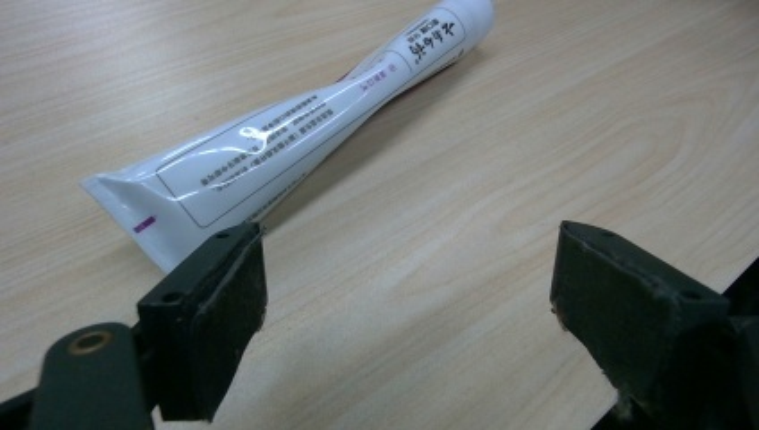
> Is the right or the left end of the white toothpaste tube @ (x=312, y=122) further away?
Right
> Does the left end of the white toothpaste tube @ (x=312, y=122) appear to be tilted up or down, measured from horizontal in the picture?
Down
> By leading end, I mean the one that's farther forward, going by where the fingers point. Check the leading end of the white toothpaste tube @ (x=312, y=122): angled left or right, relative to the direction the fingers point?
Right
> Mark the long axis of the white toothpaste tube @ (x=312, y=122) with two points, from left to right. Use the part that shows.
(x=130, y=241) and (x=492, y=5)
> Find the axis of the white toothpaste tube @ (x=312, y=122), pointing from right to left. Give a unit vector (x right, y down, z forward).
[-0.70, 0.59, -0.40]
